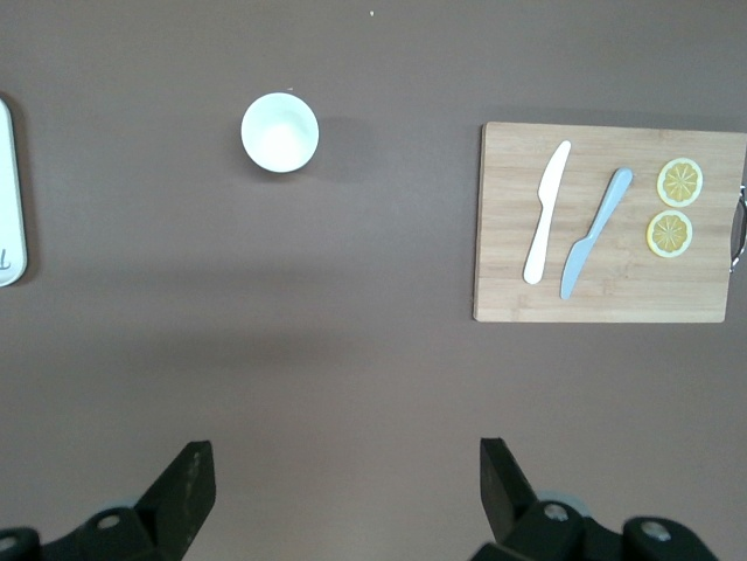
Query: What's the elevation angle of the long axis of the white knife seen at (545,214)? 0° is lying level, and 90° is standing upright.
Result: 0 degrees
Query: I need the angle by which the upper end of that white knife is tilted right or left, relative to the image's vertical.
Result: 11 degrees right
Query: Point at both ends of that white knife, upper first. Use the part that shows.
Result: (559,140) and (532,283)
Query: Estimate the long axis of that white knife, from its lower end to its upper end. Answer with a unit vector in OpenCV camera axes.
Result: [0.15, -0.98, -0.12]
